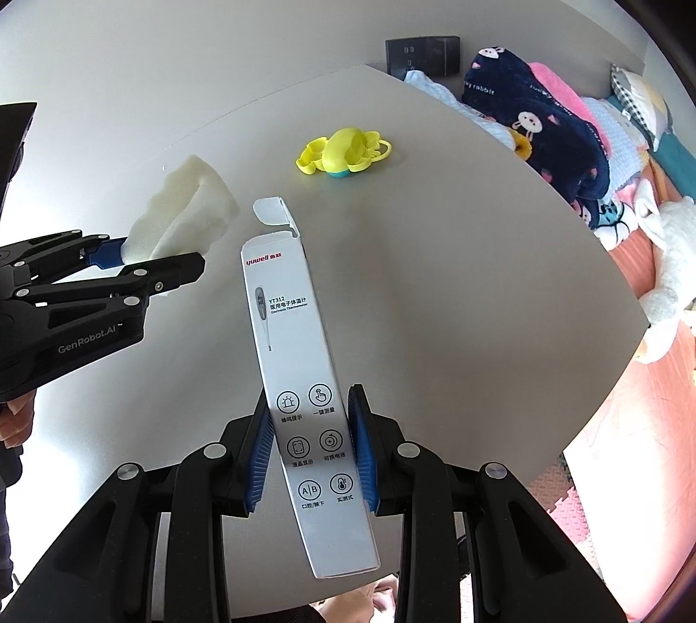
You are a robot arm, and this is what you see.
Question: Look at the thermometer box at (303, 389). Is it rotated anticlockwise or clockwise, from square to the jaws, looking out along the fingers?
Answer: anticlockwise

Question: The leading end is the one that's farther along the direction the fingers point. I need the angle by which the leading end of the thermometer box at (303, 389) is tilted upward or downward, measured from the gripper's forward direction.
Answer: 58° up

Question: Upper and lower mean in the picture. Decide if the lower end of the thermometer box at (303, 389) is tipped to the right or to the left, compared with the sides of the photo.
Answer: right

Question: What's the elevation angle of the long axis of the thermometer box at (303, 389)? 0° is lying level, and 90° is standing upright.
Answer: 4°

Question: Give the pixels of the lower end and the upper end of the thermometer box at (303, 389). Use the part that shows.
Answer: (347, 575) and (265, 198)

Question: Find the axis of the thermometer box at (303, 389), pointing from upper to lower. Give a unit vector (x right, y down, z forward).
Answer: (0.25, 0.92, -0.30)

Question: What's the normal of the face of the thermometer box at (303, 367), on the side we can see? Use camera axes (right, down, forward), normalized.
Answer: (0.06, -0.31, -0.95)

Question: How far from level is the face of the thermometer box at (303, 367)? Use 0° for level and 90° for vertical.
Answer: 8°

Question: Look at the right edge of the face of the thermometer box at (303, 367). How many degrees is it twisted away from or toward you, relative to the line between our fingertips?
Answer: 3° toward

